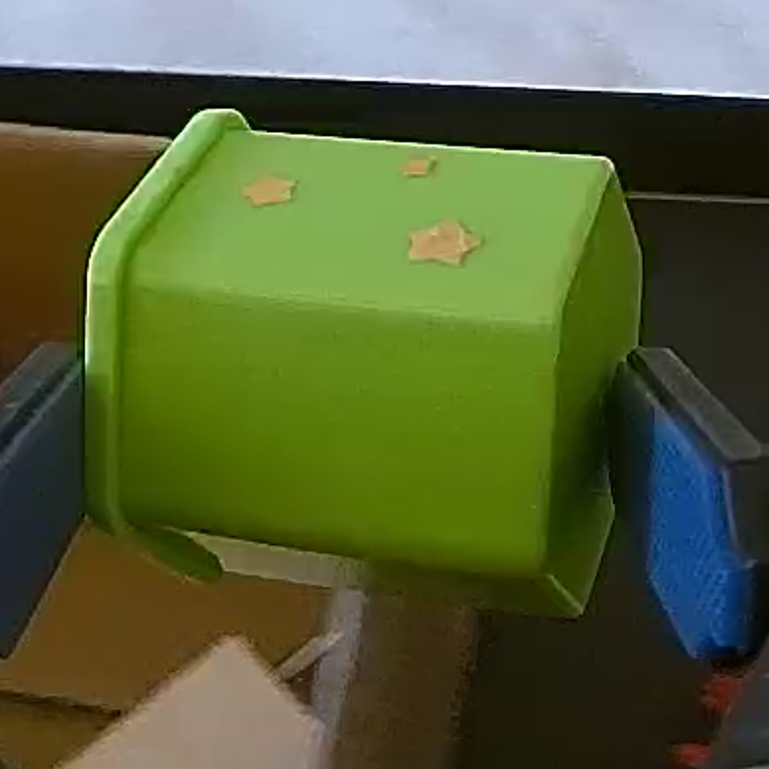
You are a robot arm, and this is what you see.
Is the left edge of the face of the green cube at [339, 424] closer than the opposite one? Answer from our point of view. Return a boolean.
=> false
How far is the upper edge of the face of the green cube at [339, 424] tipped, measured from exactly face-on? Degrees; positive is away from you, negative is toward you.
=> -20
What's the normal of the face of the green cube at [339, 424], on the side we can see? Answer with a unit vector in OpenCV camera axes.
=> [-0.22, 0.32, -0.92]
